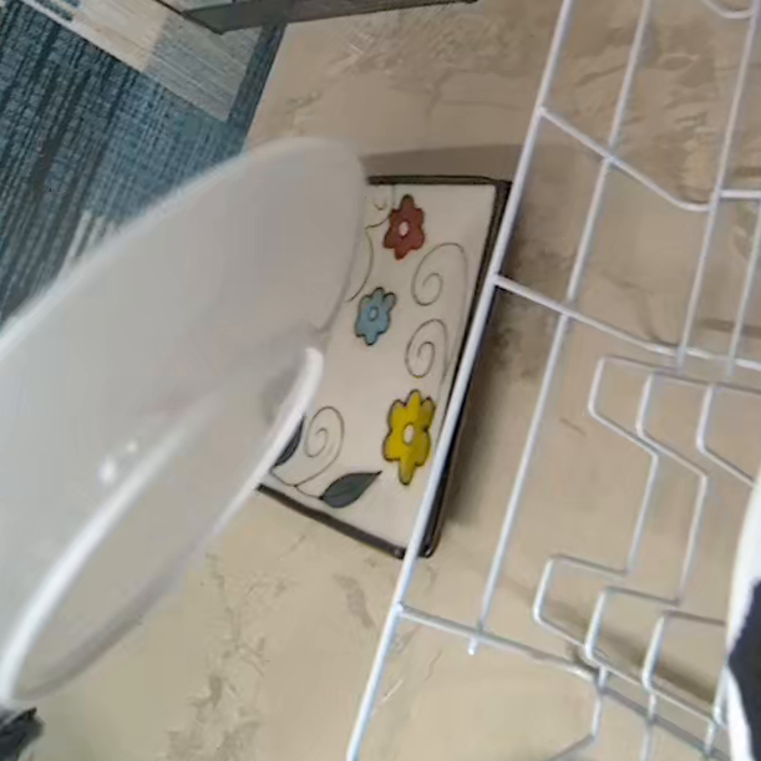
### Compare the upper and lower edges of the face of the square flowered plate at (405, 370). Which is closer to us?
lower

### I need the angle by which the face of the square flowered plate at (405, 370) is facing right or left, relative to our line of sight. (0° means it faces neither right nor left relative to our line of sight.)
44 degrees left

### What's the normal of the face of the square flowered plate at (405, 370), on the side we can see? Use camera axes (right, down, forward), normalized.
x=-0.69, y=-0.26, z=-0.68

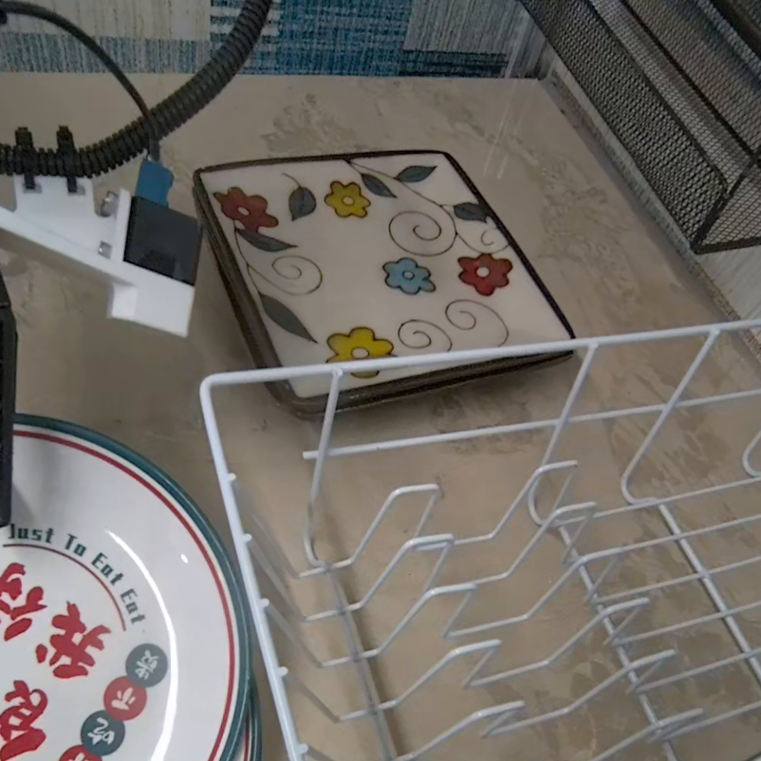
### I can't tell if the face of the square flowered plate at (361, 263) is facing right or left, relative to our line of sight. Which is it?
right

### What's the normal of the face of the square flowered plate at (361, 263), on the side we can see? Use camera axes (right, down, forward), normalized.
x=0.22, y=-0.67, z=-0.71

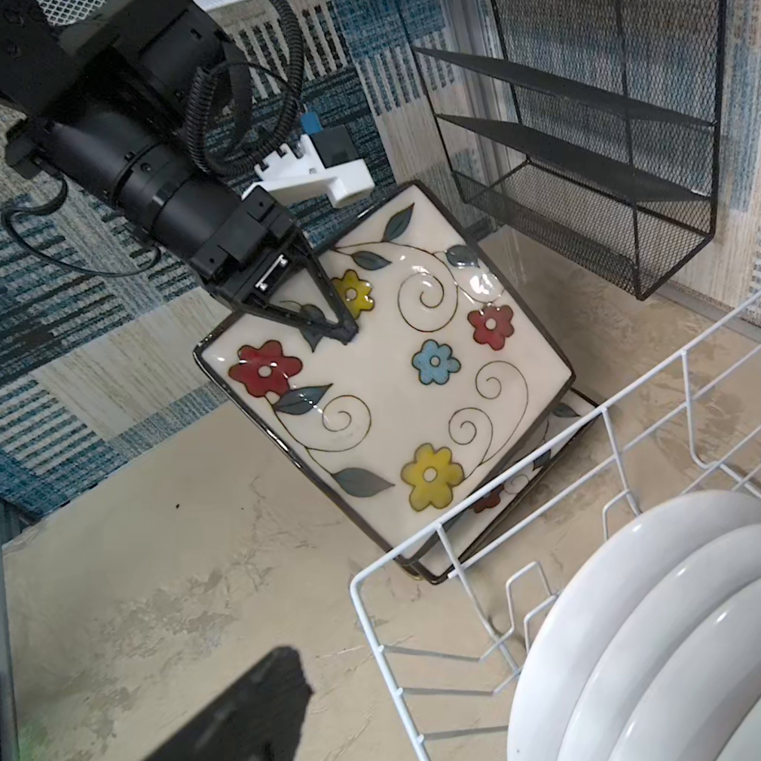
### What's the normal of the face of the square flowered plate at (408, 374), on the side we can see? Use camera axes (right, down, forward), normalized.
x=0.10, y=-0.09, z=-0.99

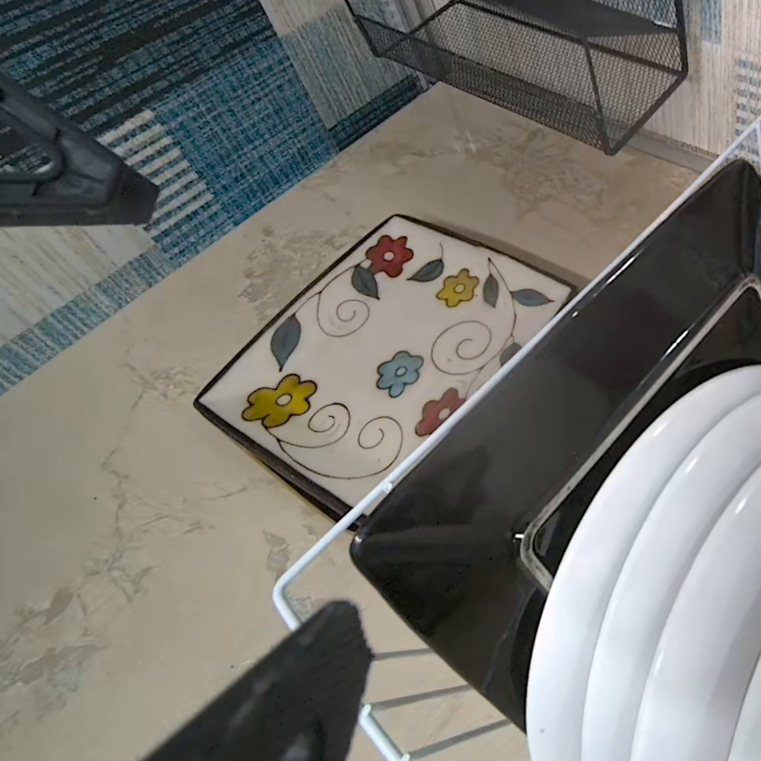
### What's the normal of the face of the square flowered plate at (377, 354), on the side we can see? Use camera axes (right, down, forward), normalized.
x=-0.40, y=-0.57, z=-0.71

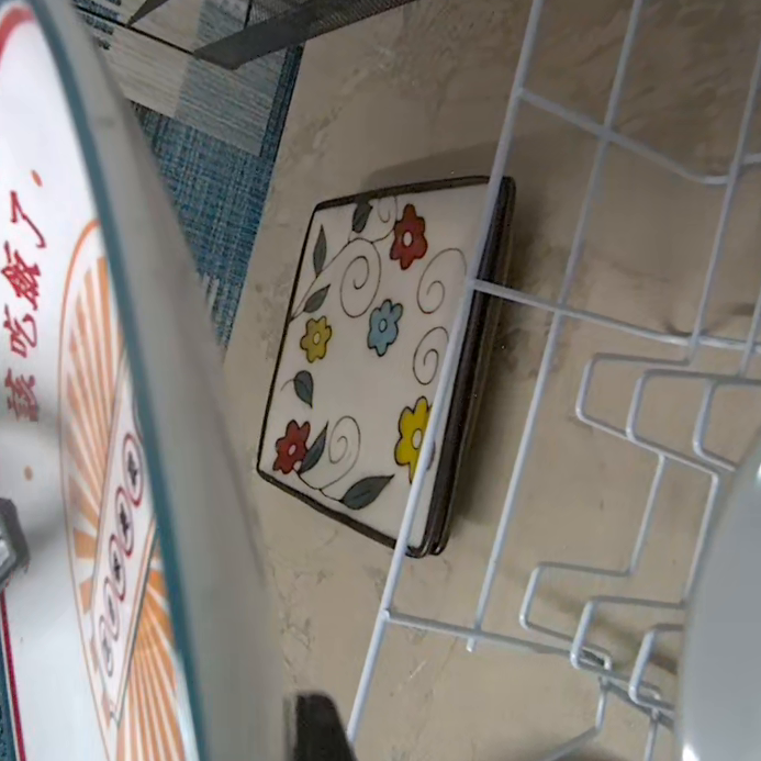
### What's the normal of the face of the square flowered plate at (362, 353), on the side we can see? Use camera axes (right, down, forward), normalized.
x=-0.76, y=-0.19, z=-0.62

